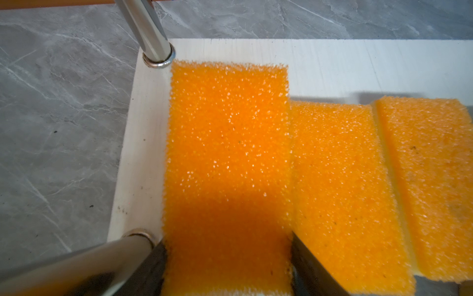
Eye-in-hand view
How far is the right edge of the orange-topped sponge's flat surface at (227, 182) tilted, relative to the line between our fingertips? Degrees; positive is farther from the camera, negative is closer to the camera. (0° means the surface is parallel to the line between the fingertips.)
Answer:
4
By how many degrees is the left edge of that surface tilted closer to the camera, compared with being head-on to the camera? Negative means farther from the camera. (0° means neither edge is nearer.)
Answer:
3
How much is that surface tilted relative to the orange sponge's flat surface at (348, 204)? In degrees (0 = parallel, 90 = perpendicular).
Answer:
6°
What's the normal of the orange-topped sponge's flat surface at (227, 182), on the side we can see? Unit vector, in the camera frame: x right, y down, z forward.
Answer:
[0.11, -0.20, -0.97]
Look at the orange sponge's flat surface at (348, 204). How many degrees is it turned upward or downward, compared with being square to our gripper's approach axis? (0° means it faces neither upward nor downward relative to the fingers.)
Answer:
up by 44°
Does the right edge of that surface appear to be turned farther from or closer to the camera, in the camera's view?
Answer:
farther
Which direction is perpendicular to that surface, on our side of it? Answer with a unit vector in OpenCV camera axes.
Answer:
[0.07, -0.29, -0.96]
